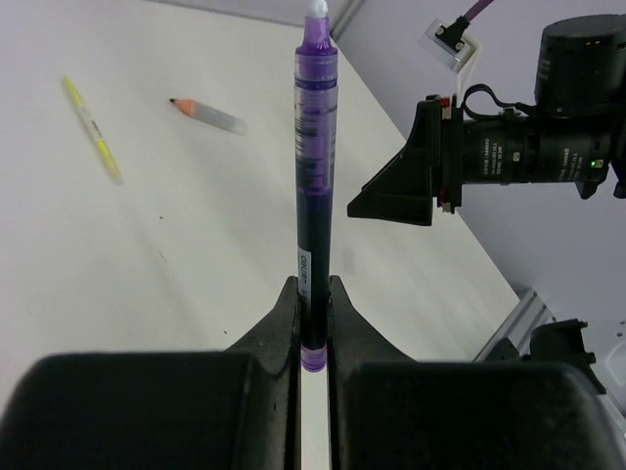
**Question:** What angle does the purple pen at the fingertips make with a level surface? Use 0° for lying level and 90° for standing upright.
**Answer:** 54°

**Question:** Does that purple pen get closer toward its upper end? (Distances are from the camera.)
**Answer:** Yes

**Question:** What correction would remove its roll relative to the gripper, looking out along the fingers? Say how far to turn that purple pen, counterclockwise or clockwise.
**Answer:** Turn it 1° counterclockwise

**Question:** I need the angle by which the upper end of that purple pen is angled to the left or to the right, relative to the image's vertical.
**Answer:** 1° to the right

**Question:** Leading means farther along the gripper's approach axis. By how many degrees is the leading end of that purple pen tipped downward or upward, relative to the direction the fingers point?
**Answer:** 75° upward

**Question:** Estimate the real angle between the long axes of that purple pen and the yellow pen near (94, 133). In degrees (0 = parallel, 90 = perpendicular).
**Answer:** 55°

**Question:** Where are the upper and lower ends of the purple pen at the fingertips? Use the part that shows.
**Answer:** (317, 0) and (312, 371)

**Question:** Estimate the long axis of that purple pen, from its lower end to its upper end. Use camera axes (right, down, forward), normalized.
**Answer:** x=0.01, y=-0.82, z=-0.57

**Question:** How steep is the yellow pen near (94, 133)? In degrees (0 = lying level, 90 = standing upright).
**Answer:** 1°

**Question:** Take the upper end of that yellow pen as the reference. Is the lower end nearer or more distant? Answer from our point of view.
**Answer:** Nearer

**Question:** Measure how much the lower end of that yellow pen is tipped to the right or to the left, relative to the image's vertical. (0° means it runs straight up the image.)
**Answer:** 27° to the right

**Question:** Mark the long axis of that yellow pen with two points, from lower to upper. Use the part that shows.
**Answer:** (121, 184) and (64, 75)

